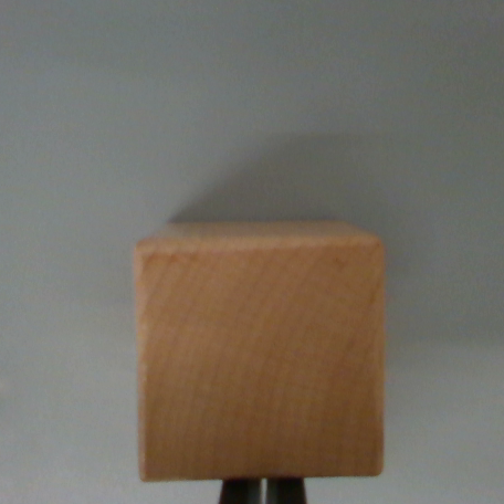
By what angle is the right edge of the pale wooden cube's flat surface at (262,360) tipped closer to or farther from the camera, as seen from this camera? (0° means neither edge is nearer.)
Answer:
Farther by 1°
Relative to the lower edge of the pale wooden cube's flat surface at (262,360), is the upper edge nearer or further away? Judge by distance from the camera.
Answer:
Nearer
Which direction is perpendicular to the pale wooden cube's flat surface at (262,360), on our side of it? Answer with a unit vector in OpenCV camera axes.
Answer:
[0.00, 0.12, -0.99]
